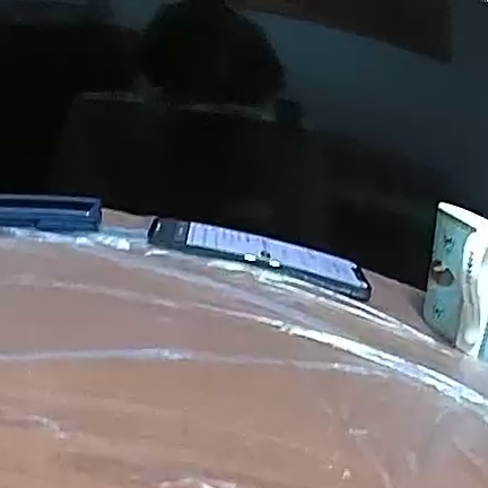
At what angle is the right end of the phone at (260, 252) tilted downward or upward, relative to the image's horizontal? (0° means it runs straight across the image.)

15 deg down

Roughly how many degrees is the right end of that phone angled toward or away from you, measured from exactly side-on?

2 deg toward

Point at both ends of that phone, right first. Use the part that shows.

(371, 287) and (147, 228)

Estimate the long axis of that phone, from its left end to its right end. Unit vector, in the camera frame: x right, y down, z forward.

x=0.99, y=0.16, z=-0.05

